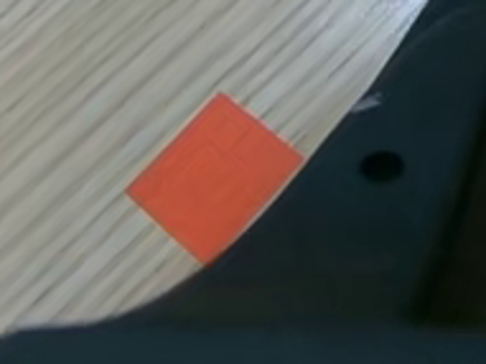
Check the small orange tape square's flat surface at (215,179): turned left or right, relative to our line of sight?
left
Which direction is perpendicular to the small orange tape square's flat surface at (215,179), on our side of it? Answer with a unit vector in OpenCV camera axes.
[-0.39, -0.29, -0.87]
